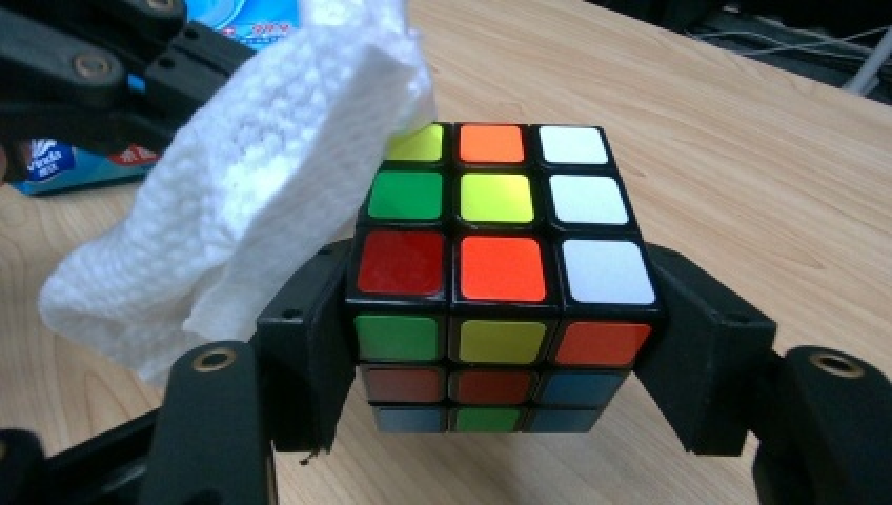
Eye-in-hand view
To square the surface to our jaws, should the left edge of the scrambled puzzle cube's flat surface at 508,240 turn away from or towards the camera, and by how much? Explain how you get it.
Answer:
Normal (right, down, forward): x=0.01, y=-0.54, z=-0.84
Line between the fingertips: x=1.00, y=0.01, z=0.01
Result: 0°
